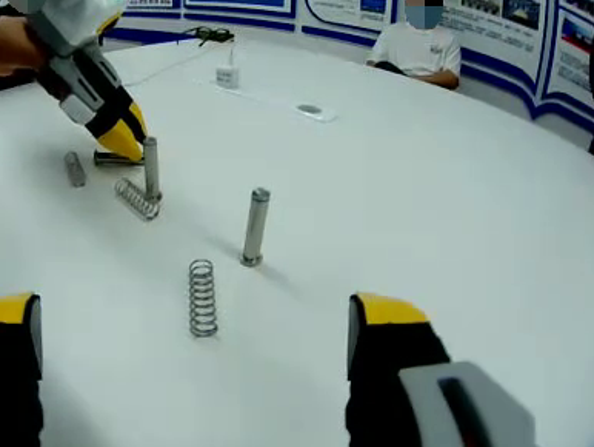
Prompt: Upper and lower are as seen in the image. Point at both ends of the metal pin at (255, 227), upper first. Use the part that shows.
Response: (261, 188) and (249, 266)

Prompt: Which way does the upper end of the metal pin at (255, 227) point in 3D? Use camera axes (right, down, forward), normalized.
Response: (0.18, -0.76, -0.62)

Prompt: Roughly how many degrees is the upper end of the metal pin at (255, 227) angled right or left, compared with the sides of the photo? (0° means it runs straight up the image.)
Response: 9 degrees right

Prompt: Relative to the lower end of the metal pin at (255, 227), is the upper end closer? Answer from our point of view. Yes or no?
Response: yes

